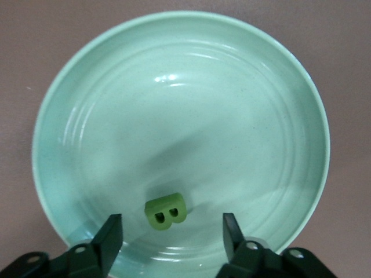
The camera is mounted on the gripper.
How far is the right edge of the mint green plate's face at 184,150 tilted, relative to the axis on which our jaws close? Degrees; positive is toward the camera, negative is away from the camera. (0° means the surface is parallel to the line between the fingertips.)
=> -4
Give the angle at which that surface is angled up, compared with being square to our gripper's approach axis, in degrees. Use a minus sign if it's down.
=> -8
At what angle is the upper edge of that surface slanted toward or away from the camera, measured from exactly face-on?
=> 17° toward.
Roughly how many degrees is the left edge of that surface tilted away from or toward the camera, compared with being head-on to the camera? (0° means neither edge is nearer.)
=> 4° toward.
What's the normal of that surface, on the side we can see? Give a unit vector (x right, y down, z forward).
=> x=0.08, y=0.24, z=-0.97
